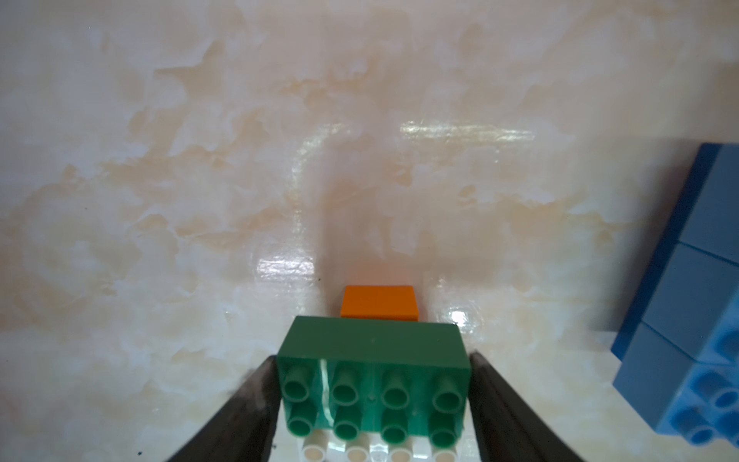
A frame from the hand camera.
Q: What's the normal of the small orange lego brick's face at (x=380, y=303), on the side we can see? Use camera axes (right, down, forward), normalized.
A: (0.02, -0.91, -0.41)
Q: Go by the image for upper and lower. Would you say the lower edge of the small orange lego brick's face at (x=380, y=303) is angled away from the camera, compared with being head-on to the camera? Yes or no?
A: No
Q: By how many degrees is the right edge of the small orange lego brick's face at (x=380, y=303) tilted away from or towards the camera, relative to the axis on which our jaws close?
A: 1 deg away
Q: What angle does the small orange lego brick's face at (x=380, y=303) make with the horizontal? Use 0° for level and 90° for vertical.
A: 85 deg
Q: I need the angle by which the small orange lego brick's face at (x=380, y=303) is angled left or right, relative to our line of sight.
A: 4 deg right
